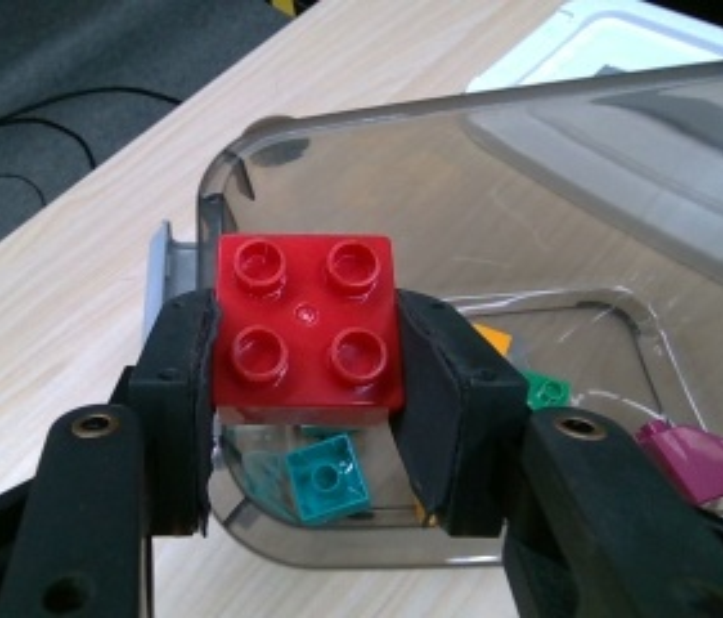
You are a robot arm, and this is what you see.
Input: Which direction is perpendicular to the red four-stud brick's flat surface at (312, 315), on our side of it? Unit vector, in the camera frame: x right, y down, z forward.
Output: [0.17, -0.39, -0.90]
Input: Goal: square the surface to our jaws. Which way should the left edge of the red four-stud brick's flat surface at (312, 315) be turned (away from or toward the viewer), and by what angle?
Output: 0 degrees
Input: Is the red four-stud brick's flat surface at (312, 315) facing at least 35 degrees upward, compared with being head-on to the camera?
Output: no
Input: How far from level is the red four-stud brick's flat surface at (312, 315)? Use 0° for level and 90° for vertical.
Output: 10 degrees
